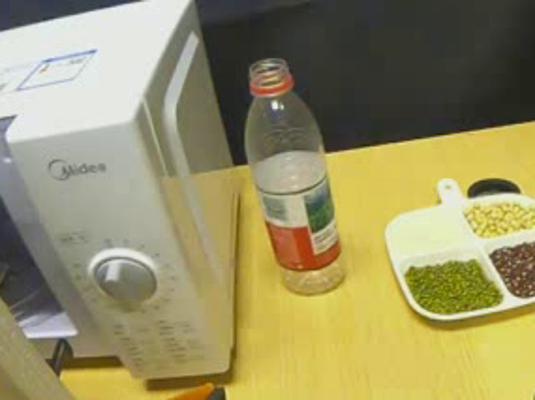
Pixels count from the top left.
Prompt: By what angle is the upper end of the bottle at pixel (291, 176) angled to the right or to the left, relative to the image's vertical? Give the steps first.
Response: Ends: upper (266, 59); lower (318, 293)
Result: 13° to the left

